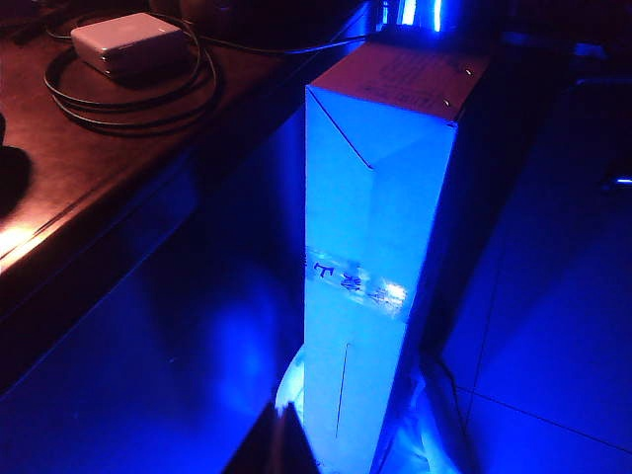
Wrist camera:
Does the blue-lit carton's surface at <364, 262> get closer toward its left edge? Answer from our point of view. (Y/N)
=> N
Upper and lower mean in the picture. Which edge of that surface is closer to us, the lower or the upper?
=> upper
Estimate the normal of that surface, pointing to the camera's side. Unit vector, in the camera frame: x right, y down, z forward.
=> [-0.48, 0.57, -0.66]
